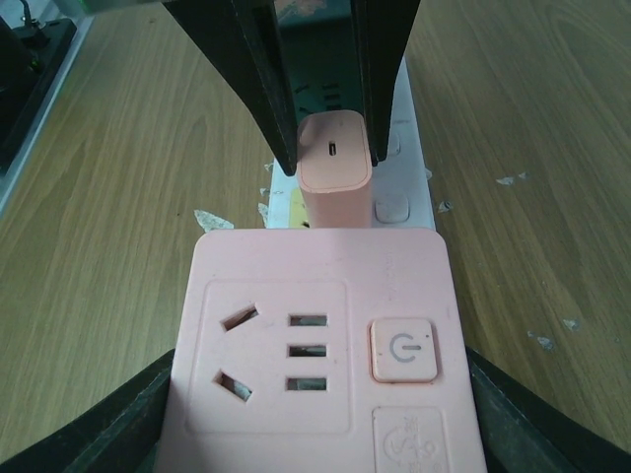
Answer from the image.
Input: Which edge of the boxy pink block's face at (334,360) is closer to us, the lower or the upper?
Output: lower
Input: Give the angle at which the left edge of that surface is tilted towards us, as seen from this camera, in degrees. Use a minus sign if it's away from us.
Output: 0
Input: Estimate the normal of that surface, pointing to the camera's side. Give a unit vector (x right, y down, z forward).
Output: x=-0.04, y=-0.48, z=-0.88
